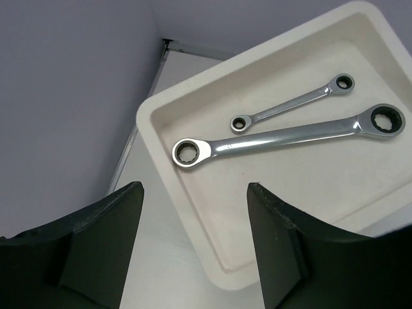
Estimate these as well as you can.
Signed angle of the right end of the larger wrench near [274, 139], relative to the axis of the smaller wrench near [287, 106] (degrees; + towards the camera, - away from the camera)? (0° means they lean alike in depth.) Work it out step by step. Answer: Ends: right [404, 117]; left [171, 156]
Axis, left to right (right, down, forward): [0.98, -0.16, -0.06]
Other ends: right [354, 80]; left [230, 127]
Other axis, left to right: [0.93, -0.36, 0.03]
Result: 5
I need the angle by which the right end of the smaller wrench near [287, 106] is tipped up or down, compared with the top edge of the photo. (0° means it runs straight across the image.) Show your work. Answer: Ends: right [354, 80]; left [230, 127]
Result: Up by 21°.
